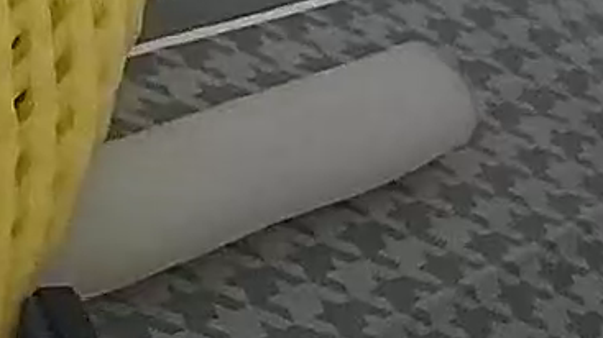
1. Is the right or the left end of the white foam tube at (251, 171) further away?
The right end.
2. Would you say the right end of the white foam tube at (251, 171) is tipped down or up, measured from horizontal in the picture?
Up.
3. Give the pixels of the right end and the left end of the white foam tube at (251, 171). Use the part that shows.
(466, 72) and (31, 260)
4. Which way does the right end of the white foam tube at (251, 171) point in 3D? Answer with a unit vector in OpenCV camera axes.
x=0.76, y=-0.32, z=0.56
